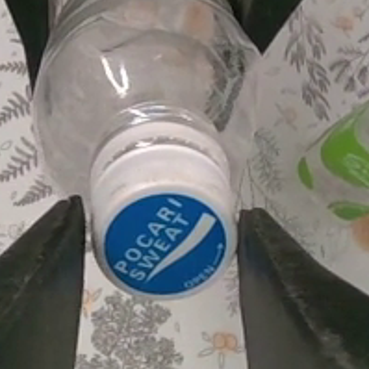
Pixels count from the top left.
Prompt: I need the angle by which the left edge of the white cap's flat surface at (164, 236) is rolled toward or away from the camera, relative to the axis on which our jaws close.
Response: toward the camera by 7°

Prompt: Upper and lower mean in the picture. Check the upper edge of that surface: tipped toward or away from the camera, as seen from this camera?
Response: toward the camera

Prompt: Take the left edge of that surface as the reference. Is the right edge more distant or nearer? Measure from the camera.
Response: more distant

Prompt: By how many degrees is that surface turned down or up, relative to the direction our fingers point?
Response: up by 25°

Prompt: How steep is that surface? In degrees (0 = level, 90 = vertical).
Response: 46°

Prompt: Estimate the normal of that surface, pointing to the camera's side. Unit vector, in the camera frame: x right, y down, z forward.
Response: x=0.14, y=0.48, z=-0.87

